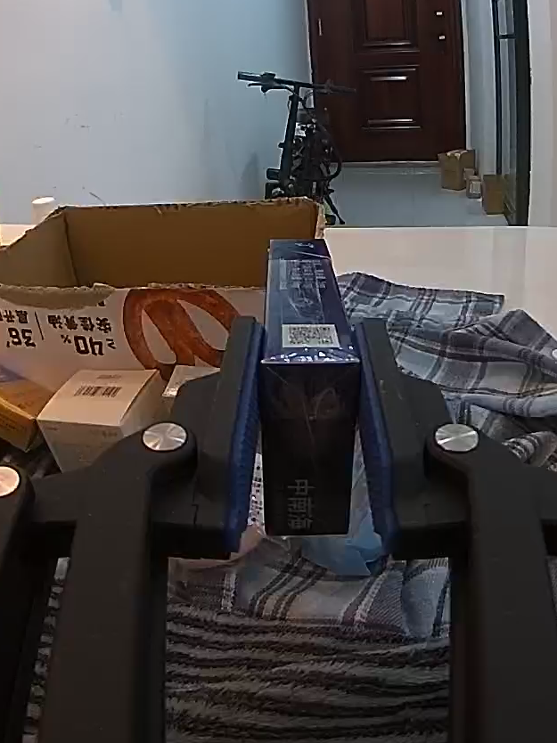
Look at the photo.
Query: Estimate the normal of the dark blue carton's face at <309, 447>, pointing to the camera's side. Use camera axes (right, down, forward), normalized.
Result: x=0.00, y=0.47, z=-0.88
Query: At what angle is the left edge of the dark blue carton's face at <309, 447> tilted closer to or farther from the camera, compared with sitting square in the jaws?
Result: closer to the camera by 2 degrees
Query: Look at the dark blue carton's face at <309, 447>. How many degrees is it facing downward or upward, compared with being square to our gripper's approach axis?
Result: upward by 5 degrees
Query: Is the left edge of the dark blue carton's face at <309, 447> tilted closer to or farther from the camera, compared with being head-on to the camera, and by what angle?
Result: closer to the camera by 4 degrees
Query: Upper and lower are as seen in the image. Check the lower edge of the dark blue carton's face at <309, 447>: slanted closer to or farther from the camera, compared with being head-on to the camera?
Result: farther from the camera
